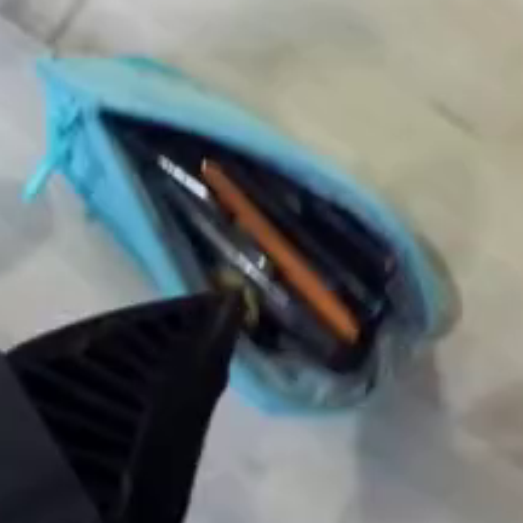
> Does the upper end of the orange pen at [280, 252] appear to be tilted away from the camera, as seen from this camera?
yes
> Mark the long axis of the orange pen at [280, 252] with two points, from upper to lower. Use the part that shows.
[201, 163] and [357, 340]
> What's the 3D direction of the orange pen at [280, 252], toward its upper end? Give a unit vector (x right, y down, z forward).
(-0.63, -0.74, 0.22)
